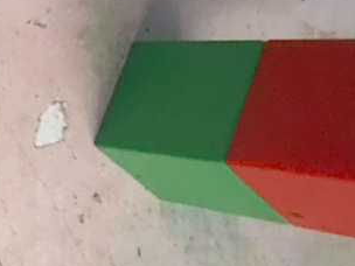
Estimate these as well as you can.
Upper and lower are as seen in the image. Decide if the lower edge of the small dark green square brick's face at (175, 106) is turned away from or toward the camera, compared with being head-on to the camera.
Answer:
toward the camera
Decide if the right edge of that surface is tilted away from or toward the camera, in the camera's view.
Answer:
toward the camera
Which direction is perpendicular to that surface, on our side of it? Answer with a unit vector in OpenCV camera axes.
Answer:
x=-0.49, y=-0.38, z=-0.79
